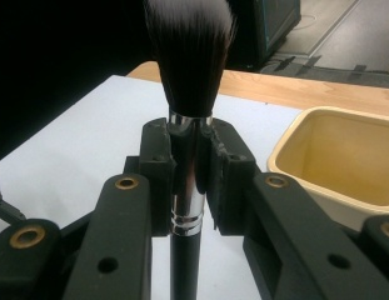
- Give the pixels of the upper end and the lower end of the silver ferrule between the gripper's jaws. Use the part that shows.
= (185, 110) and (189, 235)
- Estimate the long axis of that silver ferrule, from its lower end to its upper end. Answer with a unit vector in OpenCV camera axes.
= x=-0.02, y=-0.95, z=-0.31
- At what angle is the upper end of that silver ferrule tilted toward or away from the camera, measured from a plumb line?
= Away by 23°.
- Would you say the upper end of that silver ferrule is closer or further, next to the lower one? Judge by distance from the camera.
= Closer.
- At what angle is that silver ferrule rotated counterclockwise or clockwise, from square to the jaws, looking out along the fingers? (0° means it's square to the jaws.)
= Counterclockwise by 4°.
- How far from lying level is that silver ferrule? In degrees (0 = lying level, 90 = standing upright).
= 61°.
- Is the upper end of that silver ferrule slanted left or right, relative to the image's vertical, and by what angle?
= Left by 2°.
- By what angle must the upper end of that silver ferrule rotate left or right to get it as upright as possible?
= Turn it left by 20°.
